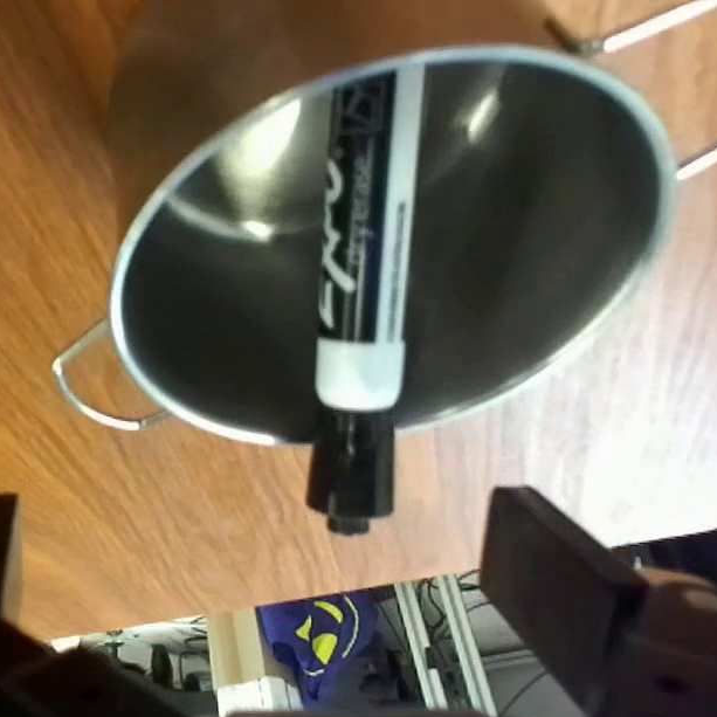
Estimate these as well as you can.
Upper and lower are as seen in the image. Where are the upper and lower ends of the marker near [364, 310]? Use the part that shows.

[378, 68] and [350, 535]

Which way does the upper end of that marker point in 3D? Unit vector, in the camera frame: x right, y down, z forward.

x=0.04, y=-0.94, z=-0.35

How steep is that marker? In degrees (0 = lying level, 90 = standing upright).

31 degrees.

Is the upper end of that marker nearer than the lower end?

Yes.

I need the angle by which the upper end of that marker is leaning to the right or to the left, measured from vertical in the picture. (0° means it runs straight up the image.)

To the right by 3 degrees.

